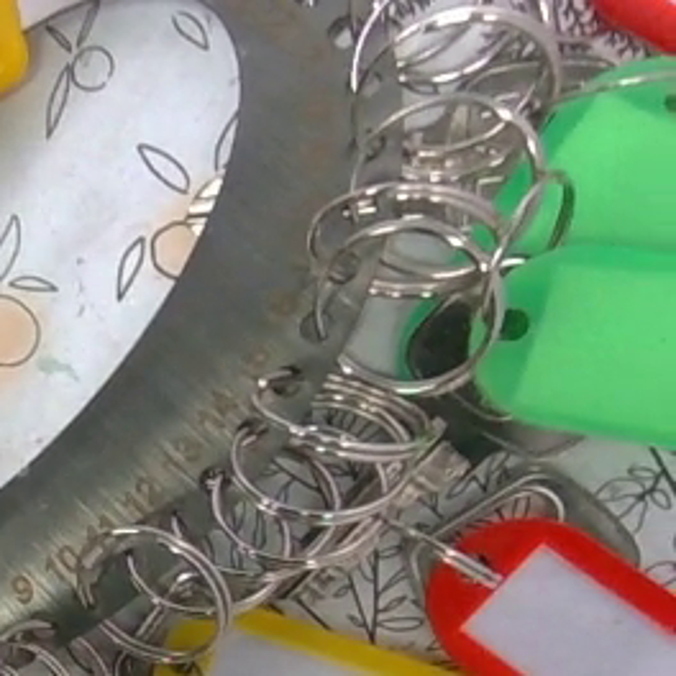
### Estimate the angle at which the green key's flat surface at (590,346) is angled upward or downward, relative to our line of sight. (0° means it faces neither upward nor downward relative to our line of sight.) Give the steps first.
Normal (right, down, forward): [-0.05, -0.24, -0.97]
Result: 13° upward.

